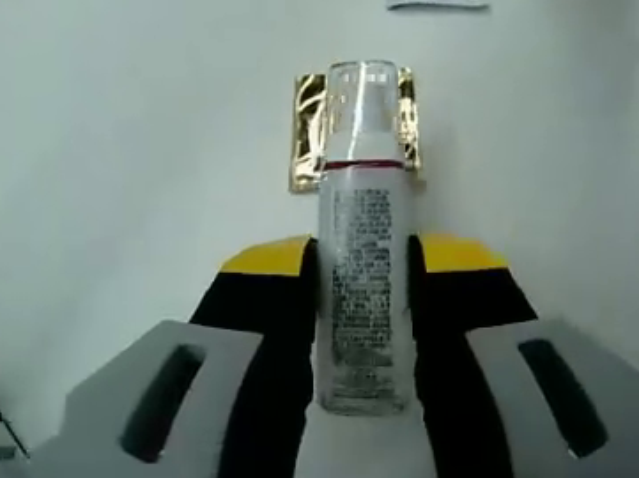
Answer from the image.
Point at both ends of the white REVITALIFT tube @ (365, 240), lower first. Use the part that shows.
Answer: (366, 414) and (362, 62)
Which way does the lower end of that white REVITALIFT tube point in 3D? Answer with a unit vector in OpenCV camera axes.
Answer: (-0.03, 0.98, -0.19)
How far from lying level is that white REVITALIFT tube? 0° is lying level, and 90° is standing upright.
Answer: 5 deg.
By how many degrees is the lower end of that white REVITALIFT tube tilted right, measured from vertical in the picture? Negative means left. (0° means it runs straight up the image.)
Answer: 1
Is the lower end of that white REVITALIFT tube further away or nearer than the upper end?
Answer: Nearer.
